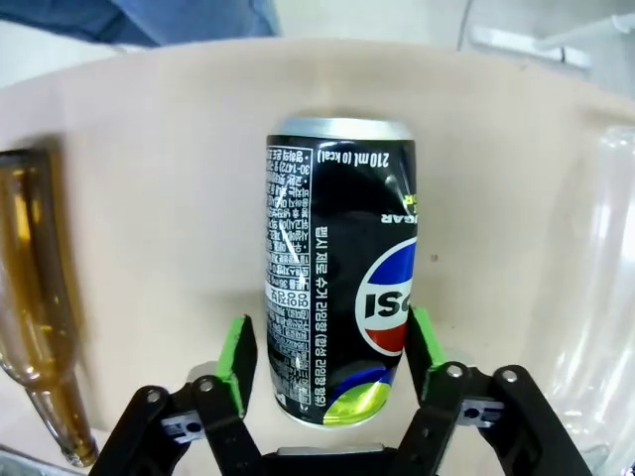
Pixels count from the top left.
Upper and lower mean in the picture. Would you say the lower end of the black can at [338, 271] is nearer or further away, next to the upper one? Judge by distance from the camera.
further away

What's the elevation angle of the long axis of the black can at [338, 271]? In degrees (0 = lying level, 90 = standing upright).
3°

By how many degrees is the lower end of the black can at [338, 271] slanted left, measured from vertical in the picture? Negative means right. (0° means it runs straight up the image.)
4

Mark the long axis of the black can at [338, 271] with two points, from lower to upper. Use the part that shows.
[326, 425] and [346, 117]

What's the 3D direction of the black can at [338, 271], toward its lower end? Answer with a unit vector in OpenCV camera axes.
[-0.05, 0.97, 0.22]

